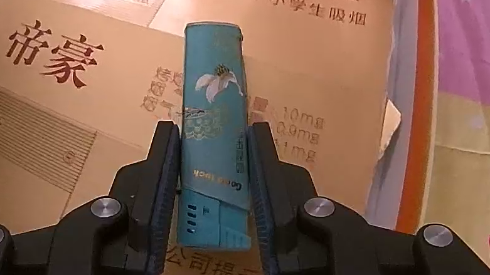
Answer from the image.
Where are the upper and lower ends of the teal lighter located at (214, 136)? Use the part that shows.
(216, 22) and (212, 250)
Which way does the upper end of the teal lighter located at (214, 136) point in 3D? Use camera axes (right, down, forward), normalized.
(-0.02, -0.95, 0.32)
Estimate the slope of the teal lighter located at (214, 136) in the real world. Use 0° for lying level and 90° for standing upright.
1 degree
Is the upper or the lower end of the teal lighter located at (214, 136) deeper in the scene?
Upper
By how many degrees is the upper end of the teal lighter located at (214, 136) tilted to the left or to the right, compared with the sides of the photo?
Right by 1 degree
